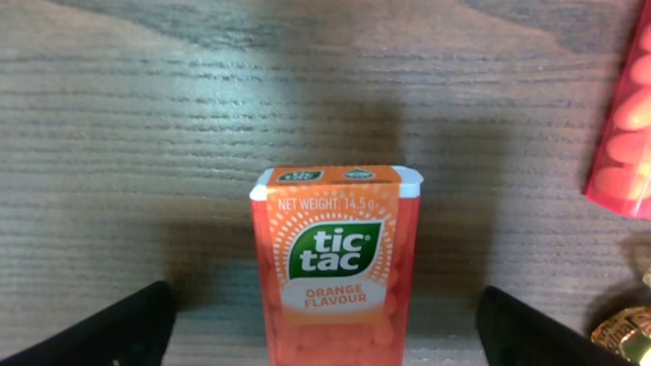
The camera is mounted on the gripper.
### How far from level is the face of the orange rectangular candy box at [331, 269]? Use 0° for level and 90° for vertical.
2 degrees

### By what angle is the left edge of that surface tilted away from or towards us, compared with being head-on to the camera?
towards by 3 degrees

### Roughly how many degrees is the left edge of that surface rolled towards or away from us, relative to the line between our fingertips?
towards by 5 degrees

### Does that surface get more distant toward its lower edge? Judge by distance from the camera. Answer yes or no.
yes

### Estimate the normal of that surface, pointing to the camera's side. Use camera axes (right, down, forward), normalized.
(0.04, 0.32, -0.95)

